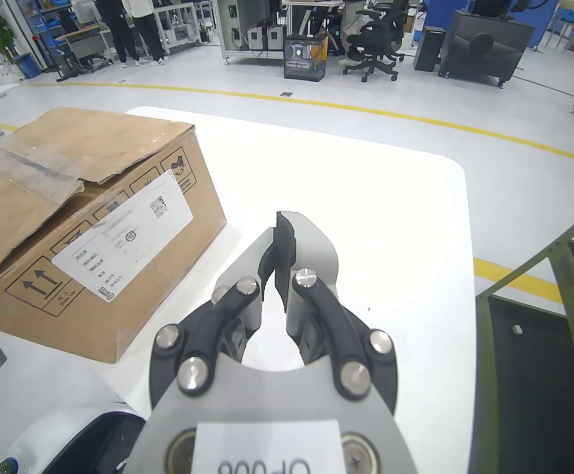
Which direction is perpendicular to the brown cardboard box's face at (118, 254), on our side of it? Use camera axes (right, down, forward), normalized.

x=0.92, y=0.30, z=-0.25

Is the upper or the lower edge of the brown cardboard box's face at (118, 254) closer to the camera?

The upper edge

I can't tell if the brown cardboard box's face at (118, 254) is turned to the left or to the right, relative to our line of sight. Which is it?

To the right

